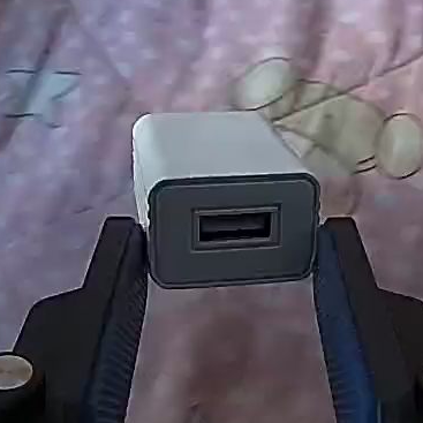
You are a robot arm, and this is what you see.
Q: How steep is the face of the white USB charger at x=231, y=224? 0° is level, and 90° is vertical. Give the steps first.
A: Normal (right, down, forward): (0.10, 0.33, -0.94)
Up: (-0.23, -0.40, -0.89)
Result: 47 deg
